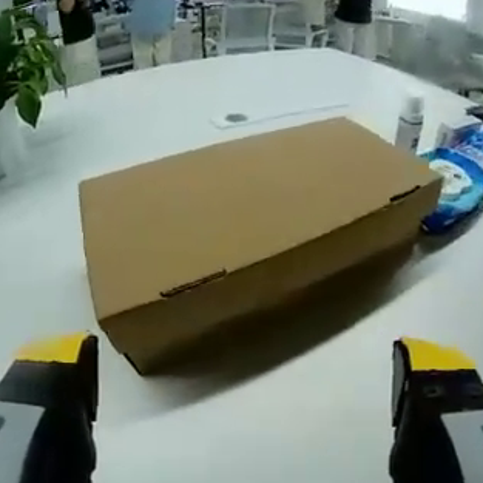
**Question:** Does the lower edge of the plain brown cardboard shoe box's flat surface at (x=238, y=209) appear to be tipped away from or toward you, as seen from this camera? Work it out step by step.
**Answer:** Normal (right, down, forward): (-0.04, -0.71, -0.71)
Result: Toward me.

